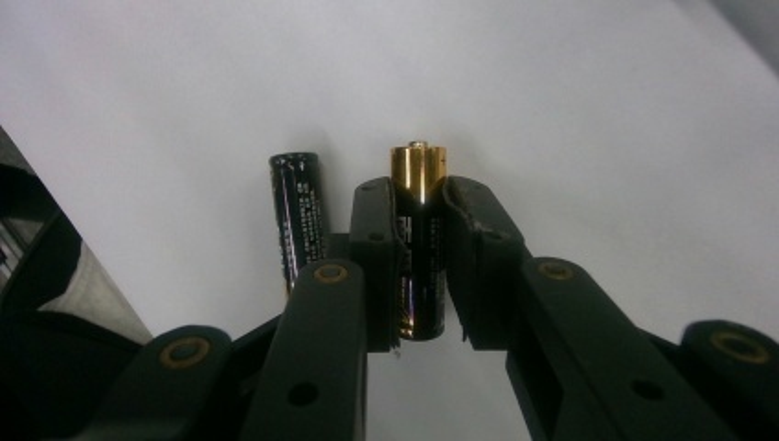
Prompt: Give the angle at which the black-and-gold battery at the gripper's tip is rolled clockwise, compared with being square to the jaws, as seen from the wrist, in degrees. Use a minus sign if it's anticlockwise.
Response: -3

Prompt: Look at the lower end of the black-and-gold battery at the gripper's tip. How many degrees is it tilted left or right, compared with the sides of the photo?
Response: 3° right

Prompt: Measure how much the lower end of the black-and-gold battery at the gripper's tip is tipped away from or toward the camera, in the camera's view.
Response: 8° away

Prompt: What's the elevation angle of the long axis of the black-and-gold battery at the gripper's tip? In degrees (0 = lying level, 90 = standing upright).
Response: 0°

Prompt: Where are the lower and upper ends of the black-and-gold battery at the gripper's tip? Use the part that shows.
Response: (425, 339) and (416, 142)

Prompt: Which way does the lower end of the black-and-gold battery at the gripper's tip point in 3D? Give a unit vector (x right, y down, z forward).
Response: (0.05, 1.00, 0.08)

